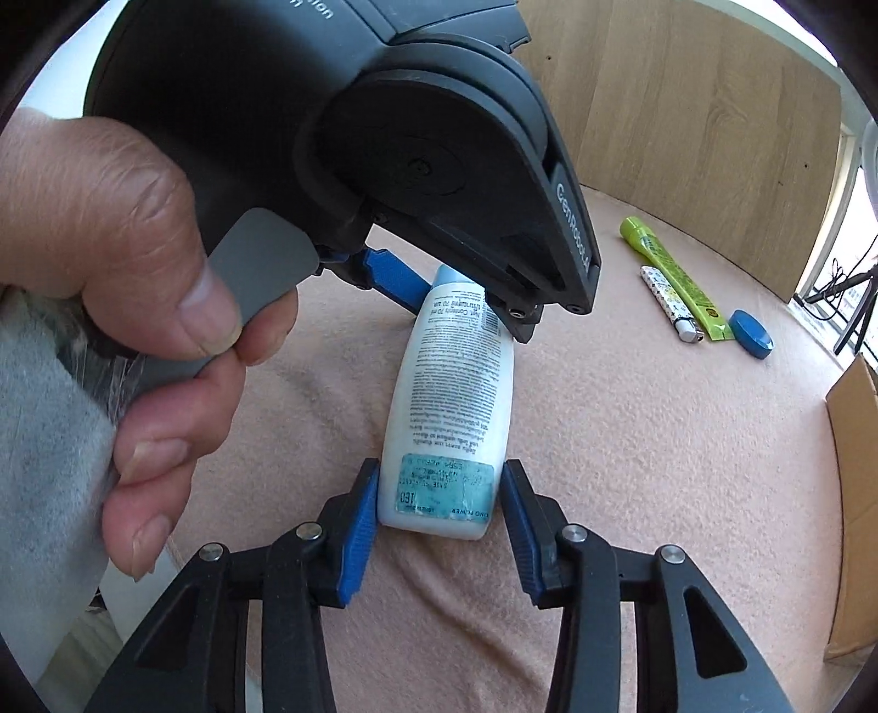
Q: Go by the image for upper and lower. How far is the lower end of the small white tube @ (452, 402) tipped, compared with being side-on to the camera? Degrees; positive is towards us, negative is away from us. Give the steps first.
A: Ends: lower (436, 535); upper (466, 268)
Axis, upper to lower (right, down, forward): (-0.12, 0.79, -0.60)
Result: 35
